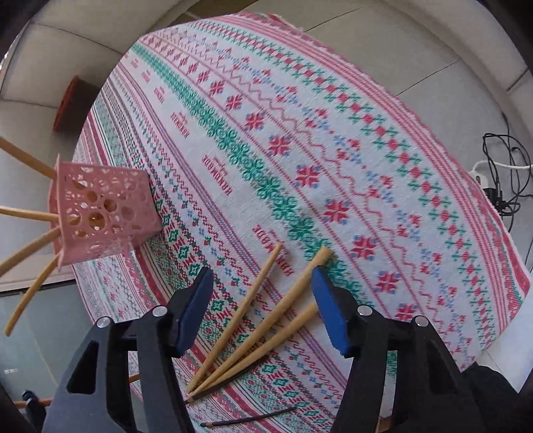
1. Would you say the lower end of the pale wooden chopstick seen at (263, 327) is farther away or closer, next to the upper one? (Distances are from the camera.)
farther away
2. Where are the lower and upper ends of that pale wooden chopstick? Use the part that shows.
(191, 396) and (327, 248)
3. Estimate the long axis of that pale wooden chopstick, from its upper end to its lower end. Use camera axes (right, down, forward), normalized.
[-0.52, 0.83, 0.19]
